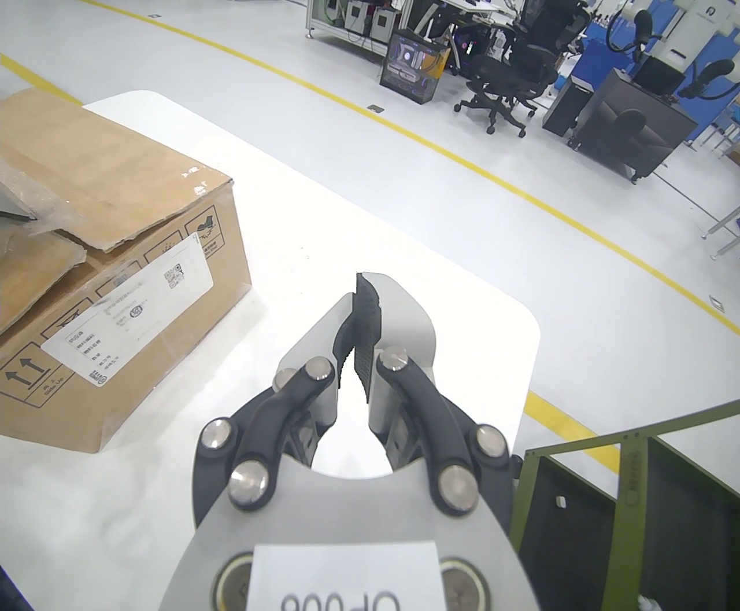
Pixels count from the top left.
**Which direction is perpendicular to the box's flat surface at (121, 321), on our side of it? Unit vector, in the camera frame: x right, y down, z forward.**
x=0.87, y=0.48, z=-0.07

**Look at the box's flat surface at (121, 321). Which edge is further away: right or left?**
Right.

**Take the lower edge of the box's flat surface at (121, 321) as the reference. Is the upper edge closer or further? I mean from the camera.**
Closer.

